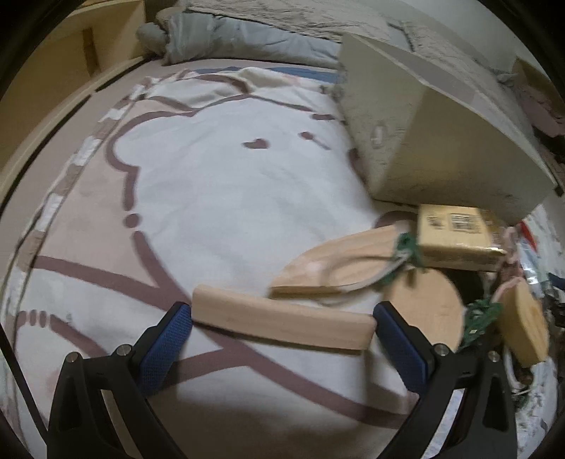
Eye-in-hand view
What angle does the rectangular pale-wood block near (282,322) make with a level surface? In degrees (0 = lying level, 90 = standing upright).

3°

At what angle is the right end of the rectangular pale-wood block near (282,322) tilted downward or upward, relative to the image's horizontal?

Downward by 10°

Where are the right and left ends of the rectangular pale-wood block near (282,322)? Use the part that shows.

(374,333) and (191,300)

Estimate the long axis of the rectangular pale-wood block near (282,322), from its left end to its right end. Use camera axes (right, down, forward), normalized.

x=0.98, y=0.19, z=-0.01

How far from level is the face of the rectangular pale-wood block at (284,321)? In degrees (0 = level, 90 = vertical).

36°

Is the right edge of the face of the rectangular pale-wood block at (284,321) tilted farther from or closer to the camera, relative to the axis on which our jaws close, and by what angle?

Closer to the camera by 2°

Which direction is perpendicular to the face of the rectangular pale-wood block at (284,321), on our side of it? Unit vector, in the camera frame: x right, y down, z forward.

x=-0.01, y=0.01, z=-1.00

